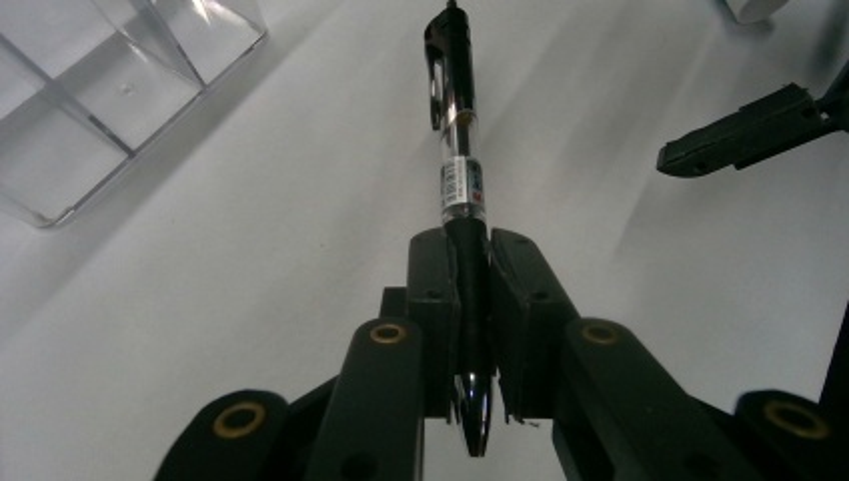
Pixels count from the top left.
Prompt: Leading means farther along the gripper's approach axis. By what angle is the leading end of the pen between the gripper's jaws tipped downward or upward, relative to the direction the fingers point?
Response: 47 degrees upward

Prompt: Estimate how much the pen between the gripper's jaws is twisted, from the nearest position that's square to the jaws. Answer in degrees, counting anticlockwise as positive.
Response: 3

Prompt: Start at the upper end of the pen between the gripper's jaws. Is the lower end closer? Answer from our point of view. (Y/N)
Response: Y

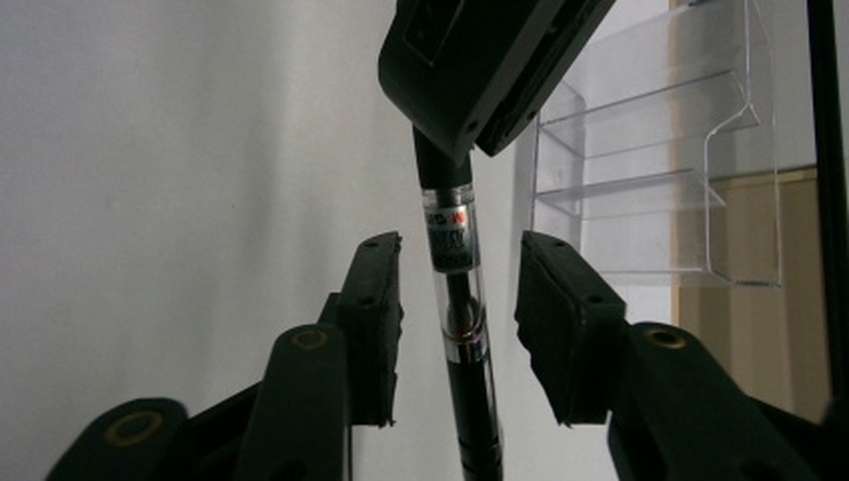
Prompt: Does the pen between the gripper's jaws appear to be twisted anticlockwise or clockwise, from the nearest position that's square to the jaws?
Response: anticlockwise

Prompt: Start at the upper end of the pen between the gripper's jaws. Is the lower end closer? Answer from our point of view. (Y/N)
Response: N

